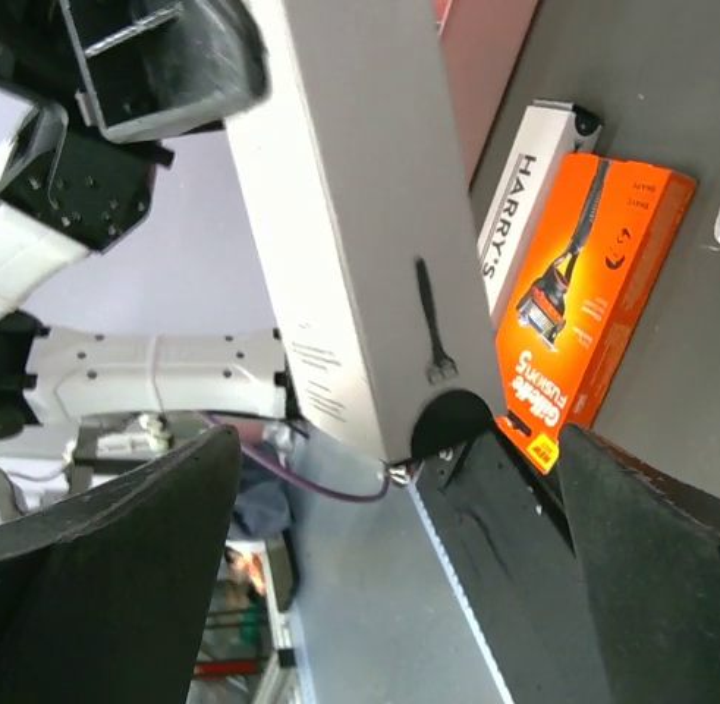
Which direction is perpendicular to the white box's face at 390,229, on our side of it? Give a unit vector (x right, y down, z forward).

x=0.34, y=0.13, z=-0.93

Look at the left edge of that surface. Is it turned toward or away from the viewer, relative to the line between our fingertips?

toward

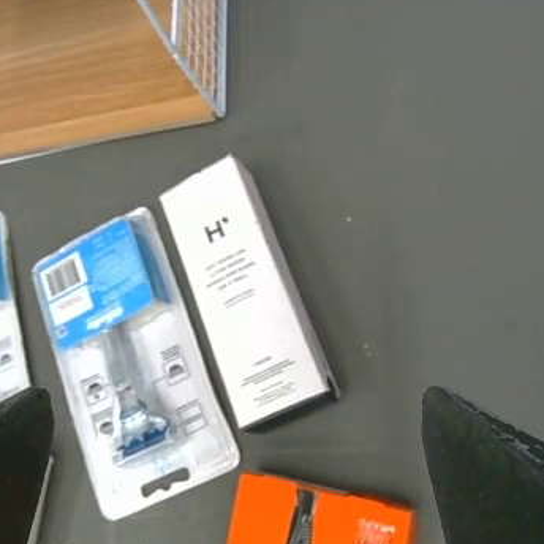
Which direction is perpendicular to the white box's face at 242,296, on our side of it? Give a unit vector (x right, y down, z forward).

x=-0.34, y=-0.28, z=-0.90

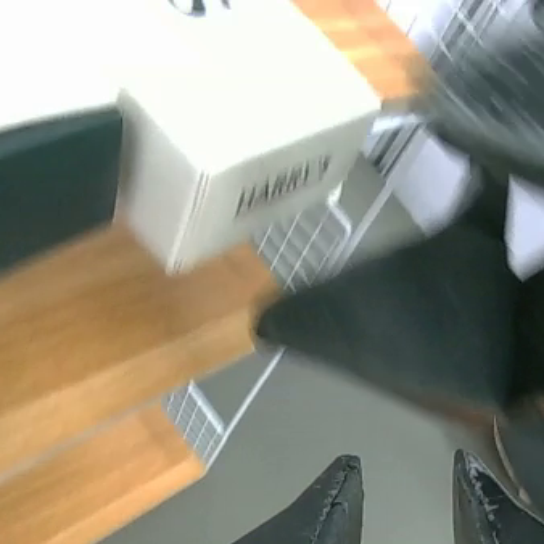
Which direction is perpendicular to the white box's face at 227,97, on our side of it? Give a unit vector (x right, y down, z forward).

x=0.34, y=-0.63, z=-0.70

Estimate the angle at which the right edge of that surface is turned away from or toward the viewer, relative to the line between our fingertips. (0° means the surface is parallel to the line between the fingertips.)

away by 30 degrees

